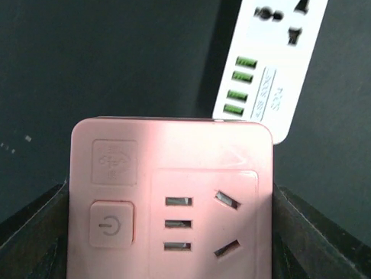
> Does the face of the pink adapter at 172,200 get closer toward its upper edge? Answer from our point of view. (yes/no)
Yes
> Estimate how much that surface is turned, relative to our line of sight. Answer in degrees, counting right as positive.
1
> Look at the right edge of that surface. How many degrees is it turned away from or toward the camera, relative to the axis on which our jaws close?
Away by 1°
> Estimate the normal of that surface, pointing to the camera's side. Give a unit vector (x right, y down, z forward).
(0.06, 0.10, -0.99)
